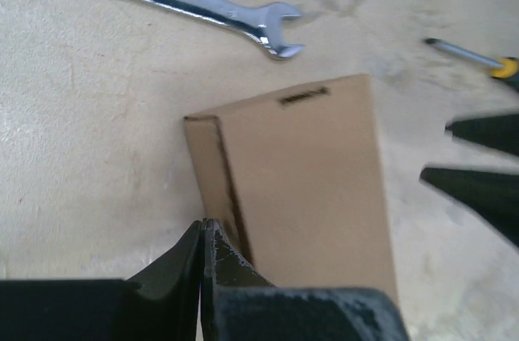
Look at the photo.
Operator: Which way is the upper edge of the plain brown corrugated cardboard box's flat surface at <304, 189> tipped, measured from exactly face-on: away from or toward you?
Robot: Toward.
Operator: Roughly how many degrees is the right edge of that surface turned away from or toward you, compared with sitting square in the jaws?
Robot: 23° away.
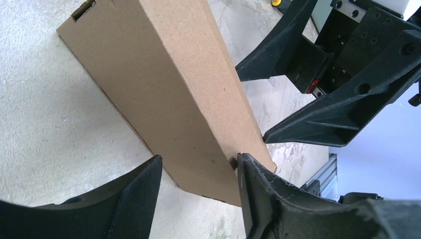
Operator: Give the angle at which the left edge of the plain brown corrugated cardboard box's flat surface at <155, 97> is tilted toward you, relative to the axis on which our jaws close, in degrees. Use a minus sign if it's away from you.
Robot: -30
